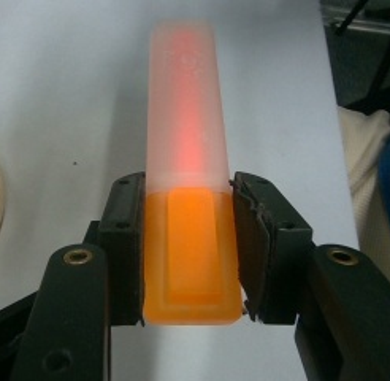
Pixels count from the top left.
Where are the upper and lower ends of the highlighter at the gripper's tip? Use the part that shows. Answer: (186, 21) and (190, 323)
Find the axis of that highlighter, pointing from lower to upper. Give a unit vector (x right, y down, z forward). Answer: (-0.02, -0.88, 0.47)
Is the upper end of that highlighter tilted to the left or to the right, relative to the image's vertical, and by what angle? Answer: 1° to the left
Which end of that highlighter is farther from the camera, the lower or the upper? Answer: the upper end
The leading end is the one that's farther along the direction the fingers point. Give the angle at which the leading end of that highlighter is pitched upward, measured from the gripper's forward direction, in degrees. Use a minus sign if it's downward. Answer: 44
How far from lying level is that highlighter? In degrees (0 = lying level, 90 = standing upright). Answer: 3°
